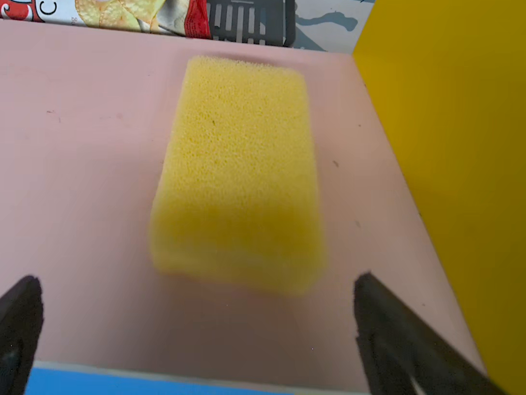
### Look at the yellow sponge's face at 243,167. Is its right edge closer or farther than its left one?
Farther.

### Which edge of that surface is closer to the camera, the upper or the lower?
Lower.

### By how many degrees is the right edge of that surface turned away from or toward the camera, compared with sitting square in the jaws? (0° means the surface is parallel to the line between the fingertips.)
3° away.

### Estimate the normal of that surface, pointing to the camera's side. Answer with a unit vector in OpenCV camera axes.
x=0.21, y=-0.50, z=-0.84

